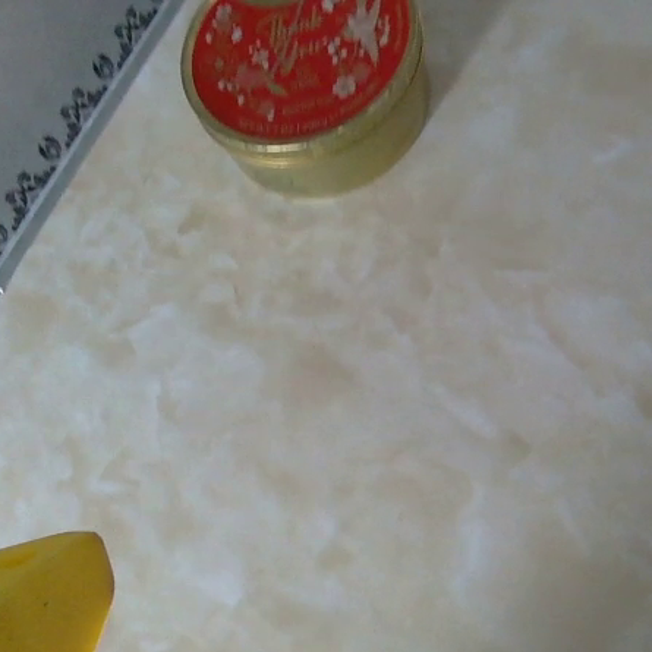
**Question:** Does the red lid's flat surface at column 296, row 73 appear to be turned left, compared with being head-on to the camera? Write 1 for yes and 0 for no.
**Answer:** 1

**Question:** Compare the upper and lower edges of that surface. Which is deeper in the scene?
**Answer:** The upper edge.

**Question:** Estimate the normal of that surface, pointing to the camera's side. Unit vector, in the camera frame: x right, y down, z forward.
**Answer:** (-0.28, -0.28, -0.92)

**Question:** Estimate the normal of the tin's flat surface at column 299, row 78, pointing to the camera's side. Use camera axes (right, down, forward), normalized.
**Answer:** (-0.27, -0.28, -0.92)

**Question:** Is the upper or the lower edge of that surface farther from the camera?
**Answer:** The upper edge.

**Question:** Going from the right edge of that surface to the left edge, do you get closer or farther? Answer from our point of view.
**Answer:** Farther.

